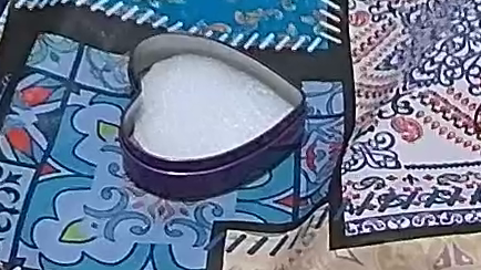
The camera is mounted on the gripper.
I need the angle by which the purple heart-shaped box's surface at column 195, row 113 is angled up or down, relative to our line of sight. 43 deg up
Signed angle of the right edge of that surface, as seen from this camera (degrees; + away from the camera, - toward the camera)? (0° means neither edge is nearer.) -6
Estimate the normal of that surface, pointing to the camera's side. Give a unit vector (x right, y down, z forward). x=-0.04, y=-0.65, z=-0.76
